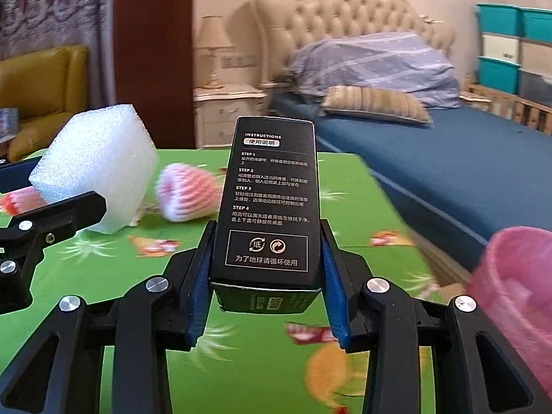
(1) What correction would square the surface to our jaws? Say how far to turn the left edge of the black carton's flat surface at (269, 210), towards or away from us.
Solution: Turn it 3 degrees away from us
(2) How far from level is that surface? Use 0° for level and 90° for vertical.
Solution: 27 degrees
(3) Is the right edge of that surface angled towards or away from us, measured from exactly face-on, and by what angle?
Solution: 4 degrees away
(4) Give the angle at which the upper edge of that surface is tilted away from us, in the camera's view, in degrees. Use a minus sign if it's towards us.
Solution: 31
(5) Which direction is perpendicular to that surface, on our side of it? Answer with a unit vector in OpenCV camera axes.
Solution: [0.08, -0.52, -0.85]
